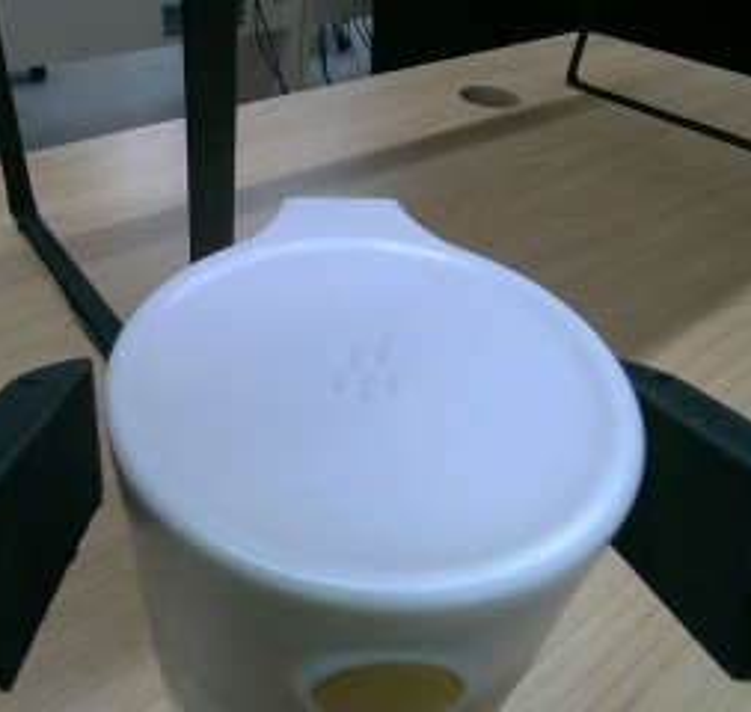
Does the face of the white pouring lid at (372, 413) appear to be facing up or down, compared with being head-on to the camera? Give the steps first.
Normal (right, down, forward): (0.12, -0.73, -0.67)
Result: up
